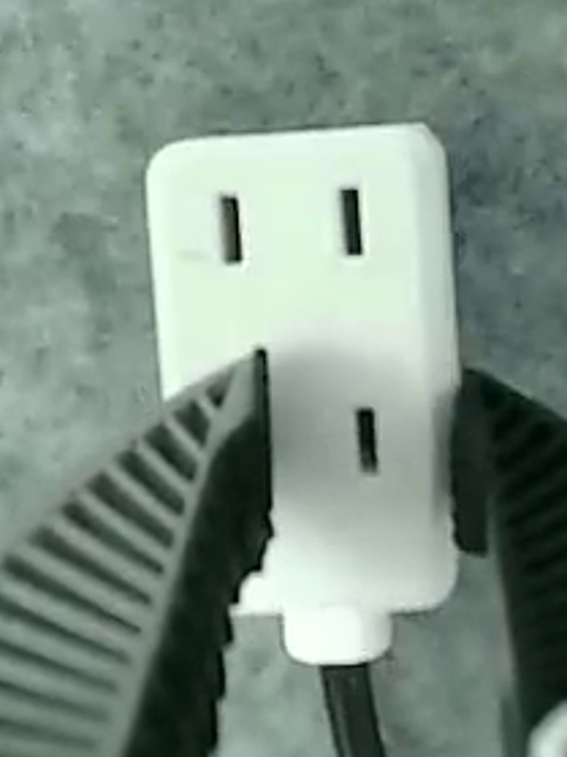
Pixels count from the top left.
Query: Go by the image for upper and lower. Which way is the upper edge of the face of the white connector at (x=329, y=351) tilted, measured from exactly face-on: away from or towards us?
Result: towards
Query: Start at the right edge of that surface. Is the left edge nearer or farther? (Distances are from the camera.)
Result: farther
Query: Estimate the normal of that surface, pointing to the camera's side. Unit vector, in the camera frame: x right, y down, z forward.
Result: (-0.22, 0.18, -0.96)
